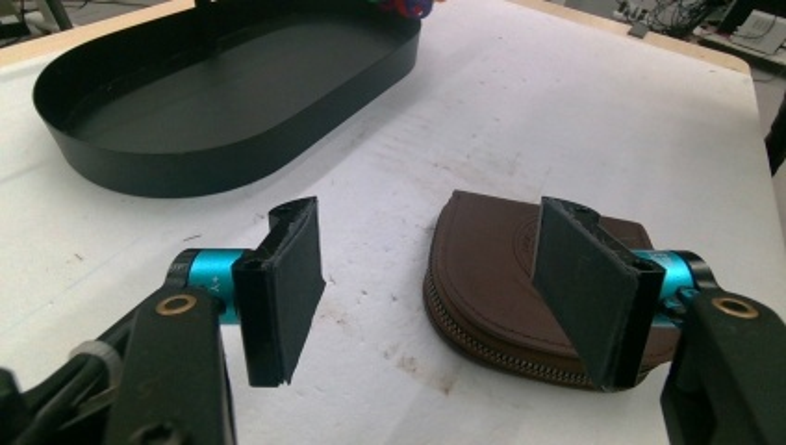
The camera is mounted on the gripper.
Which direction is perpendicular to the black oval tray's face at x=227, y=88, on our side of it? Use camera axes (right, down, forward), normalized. (0.11, -0.67, -0.73)
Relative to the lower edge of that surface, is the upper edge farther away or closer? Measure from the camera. farther away
